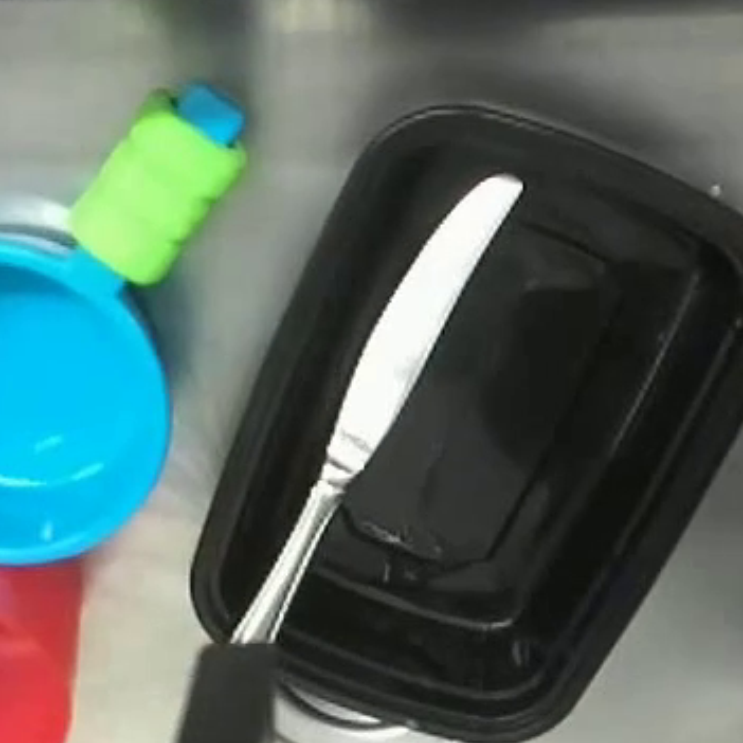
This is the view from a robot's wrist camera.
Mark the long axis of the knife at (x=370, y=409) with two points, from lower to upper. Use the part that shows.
(x=247, y=647) and (x=496, y=166)
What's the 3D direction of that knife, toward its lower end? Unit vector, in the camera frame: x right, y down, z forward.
x=-0.46, y=0.88, z=0.14
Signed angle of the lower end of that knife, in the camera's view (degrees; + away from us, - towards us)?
9
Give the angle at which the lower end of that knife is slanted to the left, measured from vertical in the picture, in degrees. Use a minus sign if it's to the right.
27
